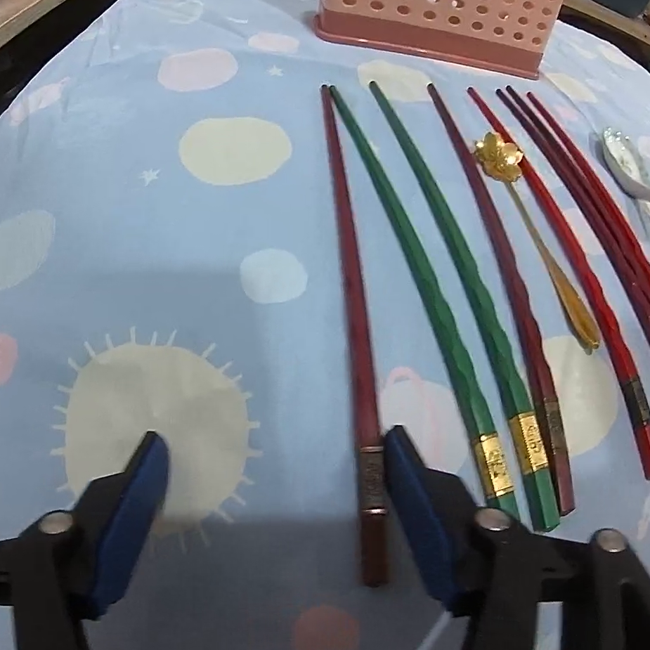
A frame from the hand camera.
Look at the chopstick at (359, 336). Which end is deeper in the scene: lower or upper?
the upper end

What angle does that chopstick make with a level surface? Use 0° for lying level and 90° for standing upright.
0°

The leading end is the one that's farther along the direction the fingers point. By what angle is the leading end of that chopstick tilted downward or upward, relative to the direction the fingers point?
45° upward

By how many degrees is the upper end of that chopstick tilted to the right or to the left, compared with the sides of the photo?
6° to the left

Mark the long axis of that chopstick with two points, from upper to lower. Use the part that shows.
(323, 86) and (374, 586)

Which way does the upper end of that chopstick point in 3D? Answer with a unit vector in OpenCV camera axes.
(-0.06, -0.87, 0.49)

